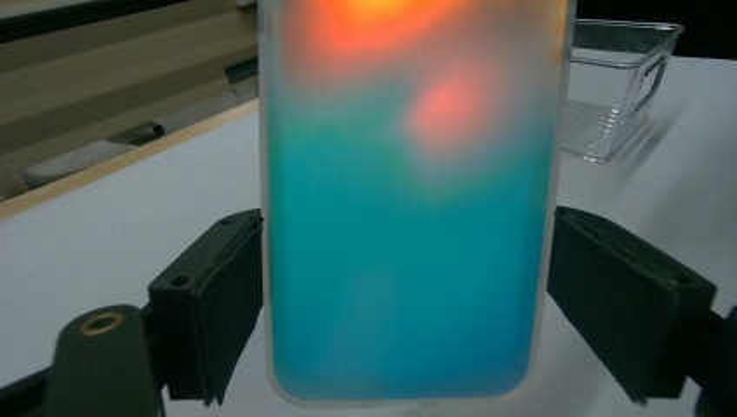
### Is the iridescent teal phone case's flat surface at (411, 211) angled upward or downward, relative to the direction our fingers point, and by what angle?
7 degrees up

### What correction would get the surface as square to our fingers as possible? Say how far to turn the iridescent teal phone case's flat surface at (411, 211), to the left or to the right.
turn it 1 degree left

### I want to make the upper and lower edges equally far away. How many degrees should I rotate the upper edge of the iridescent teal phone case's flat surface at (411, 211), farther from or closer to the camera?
turn it 11 degrees farther from the camera

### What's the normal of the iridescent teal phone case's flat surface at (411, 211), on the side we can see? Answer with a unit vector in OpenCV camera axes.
(0.01, 0.18, -0.98)

